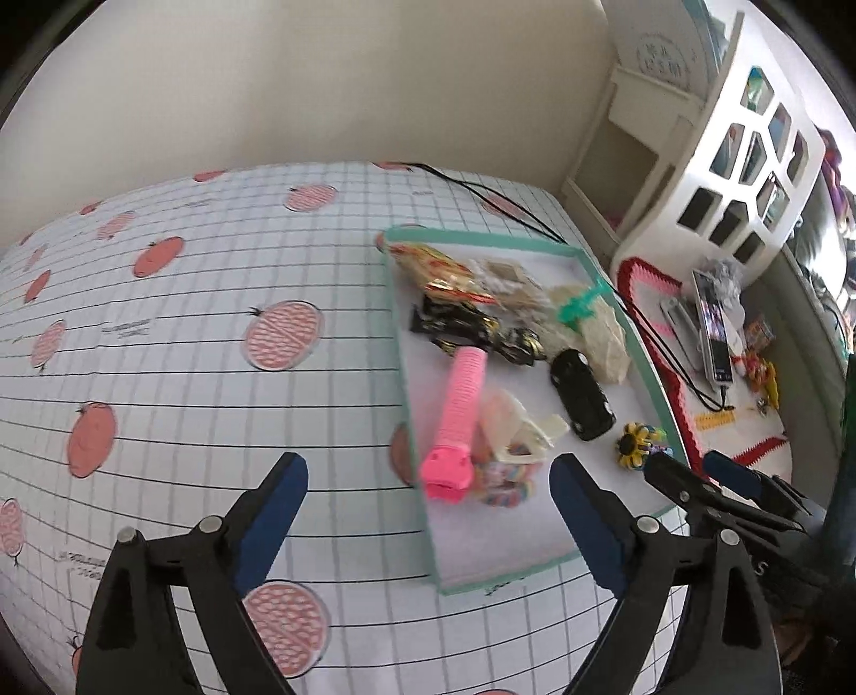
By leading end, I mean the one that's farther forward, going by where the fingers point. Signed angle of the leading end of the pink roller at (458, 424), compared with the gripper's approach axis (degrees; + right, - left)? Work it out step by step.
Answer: Ends: upper (474, 347); lower (440, 500)
Axis, lower to upper (right, down, forward): (0.23, -0.67, 0.70)
Fingers: (-0.02, -0.21, 0.98)
Result: 16
